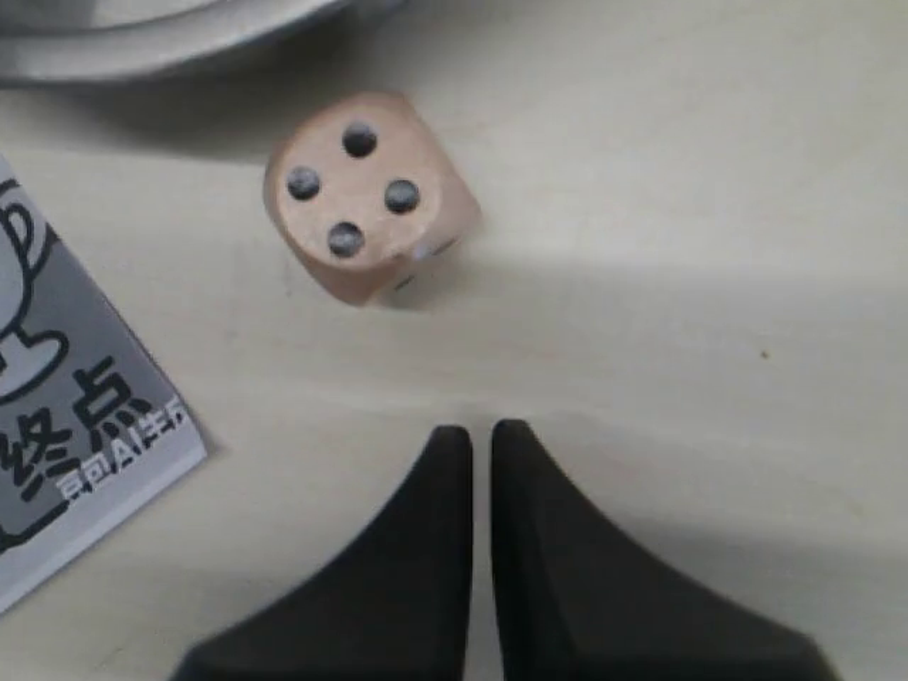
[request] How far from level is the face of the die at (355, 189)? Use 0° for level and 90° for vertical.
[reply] 0°
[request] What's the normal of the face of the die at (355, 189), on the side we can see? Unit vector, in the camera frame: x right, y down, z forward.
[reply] x=-0.07, y=0.06, z=-1.00
